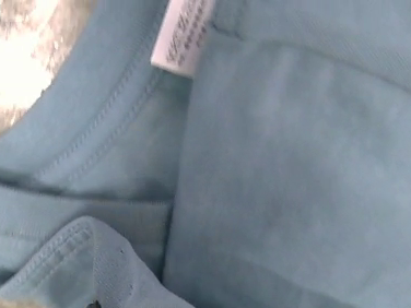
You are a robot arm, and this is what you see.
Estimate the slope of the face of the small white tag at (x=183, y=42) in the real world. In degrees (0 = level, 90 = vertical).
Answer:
3°.
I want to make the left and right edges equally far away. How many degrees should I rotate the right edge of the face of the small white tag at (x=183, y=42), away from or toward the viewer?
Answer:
Turn it toward the viewer by 8°.
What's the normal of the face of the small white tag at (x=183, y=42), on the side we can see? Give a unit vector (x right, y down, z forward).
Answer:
(0.18, 0.35, -0.92)
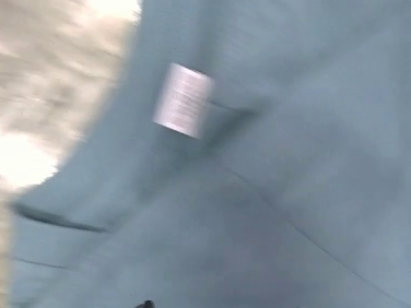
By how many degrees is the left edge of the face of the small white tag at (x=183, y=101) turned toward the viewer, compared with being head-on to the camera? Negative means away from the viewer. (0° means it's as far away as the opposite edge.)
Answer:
3
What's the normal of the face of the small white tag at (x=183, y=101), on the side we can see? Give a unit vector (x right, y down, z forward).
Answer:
(0.09, 0.16, -0.98)
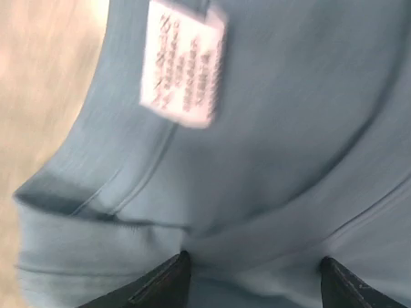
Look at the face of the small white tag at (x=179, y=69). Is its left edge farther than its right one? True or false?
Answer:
True.
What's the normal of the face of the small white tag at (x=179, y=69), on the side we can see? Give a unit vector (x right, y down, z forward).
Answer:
(-0.20, 0.48, -0.85)
